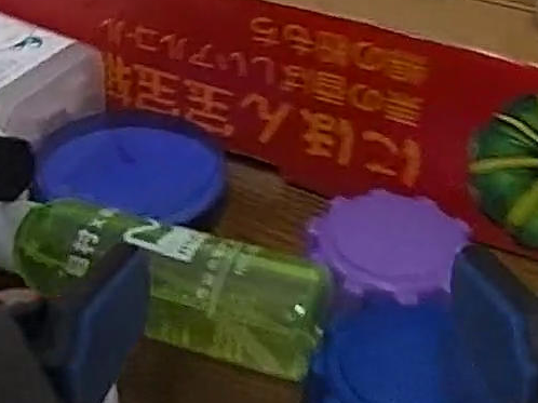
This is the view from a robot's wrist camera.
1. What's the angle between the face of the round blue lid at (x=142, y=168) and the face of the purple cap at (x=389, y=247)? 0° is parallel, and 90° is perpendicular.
2°
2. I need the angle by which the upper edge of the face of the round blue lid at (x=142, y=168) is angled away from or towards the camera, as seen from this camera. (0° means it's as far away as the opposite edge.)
away by 54°
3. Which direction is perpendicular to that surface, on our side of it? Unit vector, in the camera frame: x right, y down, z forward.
x=0.07, y=-0.78, z=-0.62
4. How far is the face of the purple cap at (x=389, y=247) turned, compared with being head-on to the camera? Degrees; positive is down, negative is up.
-49
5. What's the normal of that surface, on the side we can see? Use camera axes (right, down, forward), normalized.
x=0.03, y=-0.79, z=-0.61
